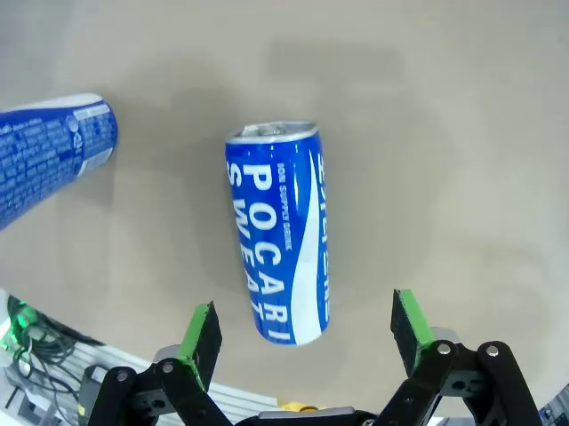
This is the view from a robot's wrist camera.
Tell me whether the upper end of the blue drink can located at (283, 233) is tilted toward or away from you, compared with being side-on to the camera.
toward
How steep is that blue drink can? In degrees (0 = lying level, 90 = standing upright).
0 degrees
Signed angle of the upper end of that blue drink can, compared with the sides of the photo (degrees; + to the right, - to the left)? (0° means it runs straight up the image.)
-4
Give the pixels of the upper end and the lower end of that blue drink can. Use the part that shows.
(276, 121) and (290, 345)
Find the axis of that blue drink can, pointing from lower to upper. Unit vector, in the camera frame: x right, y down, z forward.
x=-0.05, y=-0.92, z=-0.39
